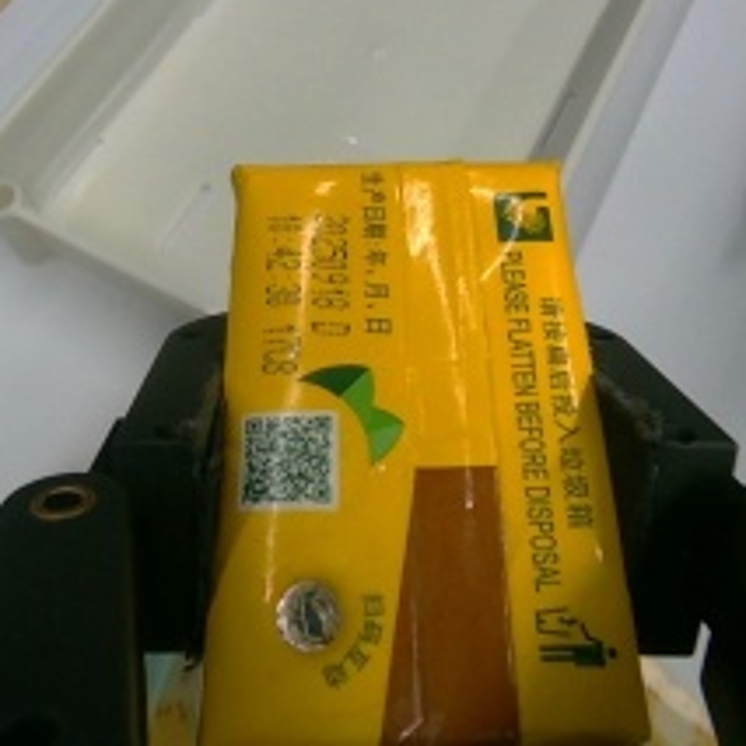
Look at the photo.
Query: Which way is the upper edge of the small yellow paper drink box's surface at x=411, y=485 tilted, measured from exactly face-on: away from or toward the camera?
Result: away
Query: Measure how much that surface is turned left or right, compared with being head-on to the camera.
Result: right by 7°
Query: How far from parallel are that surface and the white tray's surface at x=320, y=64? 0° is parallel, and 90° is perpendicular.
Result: 4°
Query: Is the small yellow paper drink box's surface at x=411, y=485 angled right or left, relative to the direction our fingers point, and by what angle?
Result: right by 1°
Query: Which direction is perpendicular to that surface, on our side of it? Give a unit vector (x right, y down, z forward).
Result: [0.07, -0.36, -0.93]
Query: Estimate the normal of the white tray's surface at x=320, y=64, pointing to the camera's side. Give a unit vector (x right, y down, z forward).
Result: [0.02, -0.32, -0.95]
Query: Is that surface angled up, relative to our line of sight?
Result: yes
